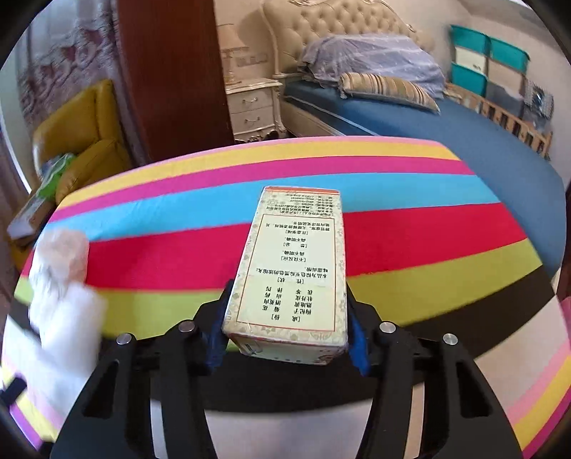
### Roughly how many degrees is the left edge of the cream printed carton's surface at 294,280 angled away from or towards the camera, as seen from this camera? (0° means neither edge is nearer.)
0 degrees

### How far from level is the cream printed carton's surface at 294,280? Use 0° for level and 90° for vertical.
4 degrees

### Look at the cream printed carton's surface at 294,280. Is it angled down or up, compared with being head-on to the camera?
Up

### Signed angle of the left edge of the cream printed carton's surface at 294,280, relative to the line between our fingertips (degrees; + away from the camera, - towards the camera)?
2

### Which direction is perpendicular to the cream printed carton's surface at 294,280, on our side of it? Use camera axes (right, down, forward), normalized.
x=-0.04, y=-0.64, z=-0.77

